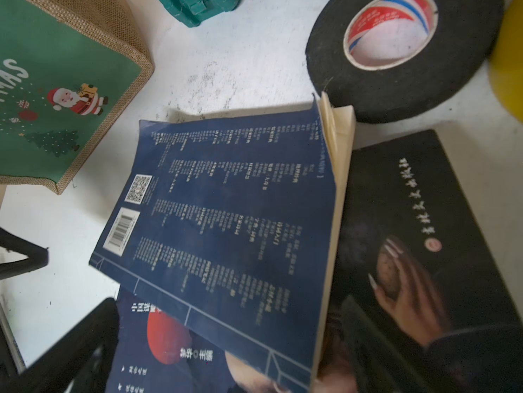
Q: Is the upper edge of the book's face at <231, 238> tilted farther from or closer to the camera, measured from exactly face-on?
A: Farther
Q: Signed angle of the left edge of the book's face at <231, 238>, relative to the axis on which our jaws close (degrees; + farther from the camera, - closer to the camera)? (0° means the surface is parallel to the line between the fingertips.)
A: 32
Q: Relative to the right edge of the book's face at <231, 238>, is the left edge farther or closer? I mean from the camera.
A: Farther
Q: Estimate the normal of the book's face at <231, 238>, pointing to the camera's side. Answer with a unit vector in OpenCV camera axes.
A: [-0.40, -0.34, -0.85]
